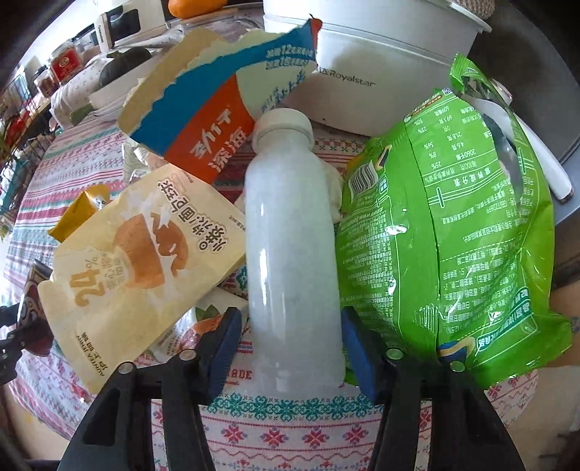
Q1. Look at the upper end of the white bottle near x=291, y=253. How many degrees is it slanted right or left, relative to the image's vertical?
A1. Left by 5 deg.

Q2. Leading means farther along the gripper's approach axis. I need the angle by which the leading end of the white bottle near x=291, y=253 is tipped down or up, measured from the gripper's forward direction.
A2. Up by 66 deg.

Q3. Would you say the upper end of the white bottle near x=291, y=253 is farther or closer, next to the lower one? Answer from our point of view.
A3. Farther.

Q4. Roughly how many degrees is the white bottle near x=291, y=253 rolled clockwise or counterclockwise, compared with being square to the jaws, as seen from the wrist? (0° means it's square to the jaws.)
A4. Counterclockwise by 6 deg.

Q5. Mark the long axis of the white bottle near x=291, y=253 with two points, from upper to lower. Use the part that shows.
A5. x=278, y=108 and x=304, y=398

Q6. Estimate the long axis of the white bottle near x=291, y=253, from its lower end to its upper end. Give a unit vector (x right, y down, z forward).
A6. (-0.09, -0.97, 0.24)

